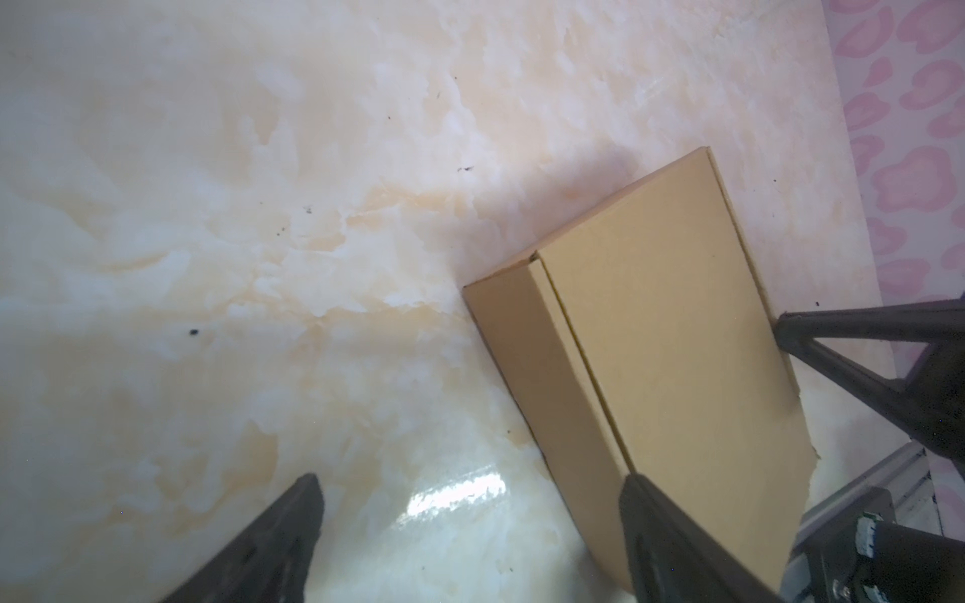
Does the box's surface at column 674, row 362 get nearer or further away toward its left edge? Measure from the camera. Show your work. Normal (right, down, forward): (0.51, -0.13, -0.85)
Result: nearer
